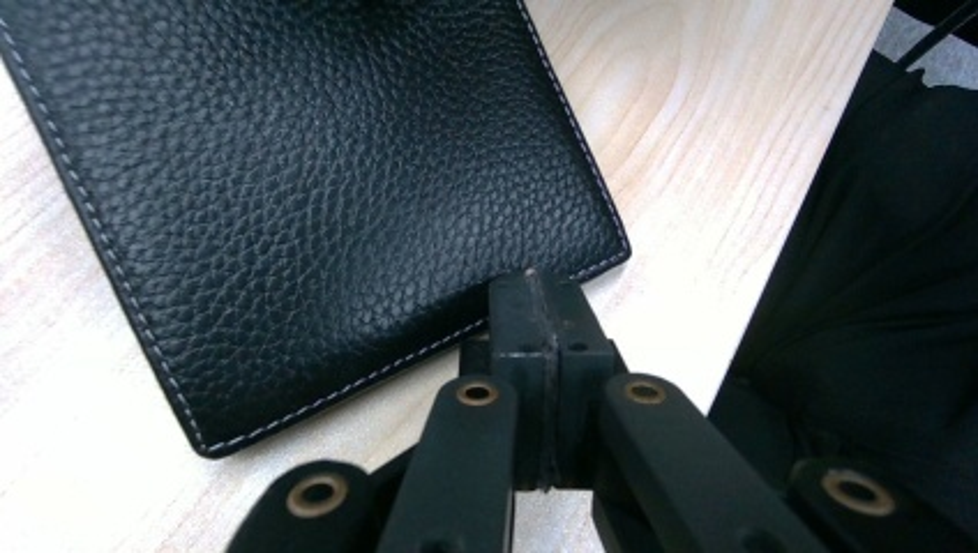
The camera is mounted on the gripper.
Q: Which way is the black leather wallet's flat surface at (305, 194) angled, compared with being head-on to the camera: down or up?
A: Up
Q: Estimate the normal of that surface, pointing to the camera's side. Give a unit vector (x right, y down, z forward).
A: x=0.27, y=-0.12, z=-0.96
